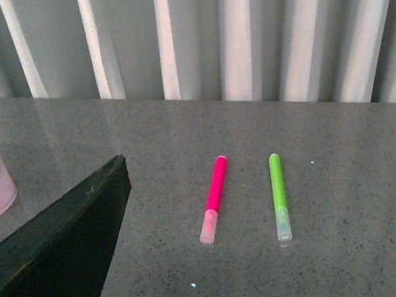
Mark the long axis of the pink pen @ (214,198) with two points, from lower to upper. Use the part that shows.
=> (206,243) and (222,156)
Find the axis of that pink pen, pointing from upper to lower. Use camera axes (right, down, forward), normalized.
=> (-0.17, 0.63, -0.76)
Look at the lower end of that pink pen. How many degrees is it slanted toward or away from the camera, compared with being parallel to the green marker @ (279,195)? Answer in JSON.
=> {"direction": "away", "degrees": 1}
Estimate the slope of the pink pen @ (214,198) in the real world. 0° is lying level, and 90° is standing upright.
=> 2 degrees
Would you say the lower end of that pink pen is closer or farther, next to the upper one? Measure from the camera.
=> closer
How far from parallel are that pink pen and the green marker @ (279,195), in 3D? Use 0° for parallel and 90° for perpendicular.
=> 5 degrees
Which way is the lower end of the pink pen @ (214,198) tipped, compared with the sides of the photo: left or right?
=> left
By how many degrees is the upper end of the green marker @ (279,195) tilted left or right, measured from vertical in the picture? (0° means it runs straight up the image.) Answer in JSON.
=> {"direction": "left", "degrees": 8}
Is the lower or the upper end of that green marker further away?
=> upper
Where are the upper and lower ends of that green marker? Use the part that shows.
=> (273,153) and (285,240)
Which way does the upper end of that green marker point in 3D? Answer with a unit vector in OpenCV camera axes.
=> (0.09, -0.63, 0.77)
